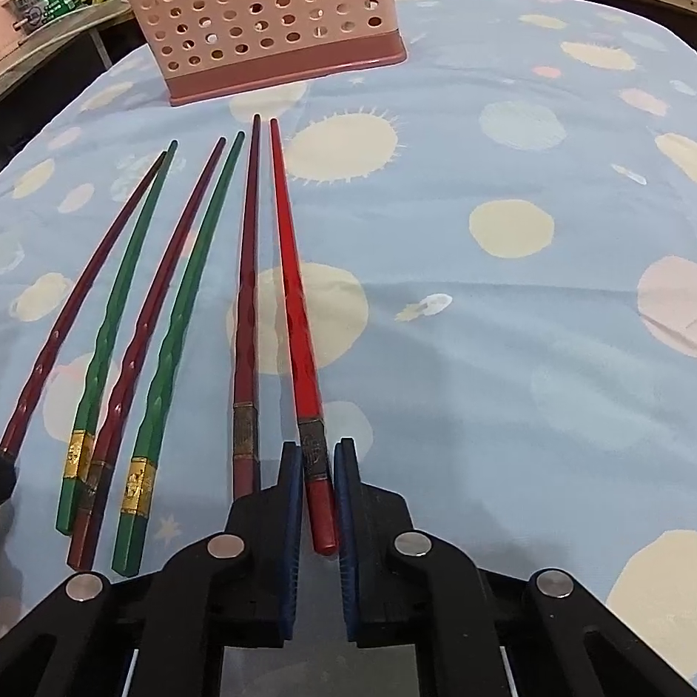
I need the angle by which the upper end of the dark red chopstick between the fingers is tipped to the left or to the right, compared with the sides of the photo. 7° left
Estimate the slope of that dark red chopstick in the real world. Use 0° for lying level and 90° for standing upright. 1°
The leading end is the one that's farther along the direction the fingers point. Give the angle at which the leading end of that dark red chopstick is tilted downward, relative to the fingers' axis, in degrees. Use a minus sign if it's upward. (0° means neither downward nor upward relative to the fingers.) -38
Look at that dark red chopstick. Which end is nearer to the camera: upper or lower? lower
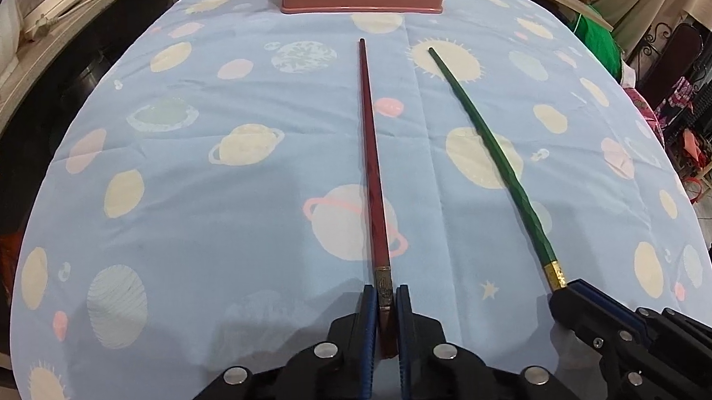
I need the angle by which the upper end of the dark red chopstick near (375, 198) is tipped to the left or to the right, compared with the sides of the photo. 5° left
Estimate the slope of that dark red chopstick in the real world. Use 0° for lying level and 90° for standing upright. 1°
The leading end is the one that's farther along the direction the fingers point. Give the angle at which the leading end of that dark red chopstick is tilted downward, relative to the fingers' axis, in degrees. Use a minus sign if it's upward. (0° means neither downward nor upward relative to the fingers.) -47
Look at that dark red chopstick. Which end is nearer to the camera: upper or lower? lower
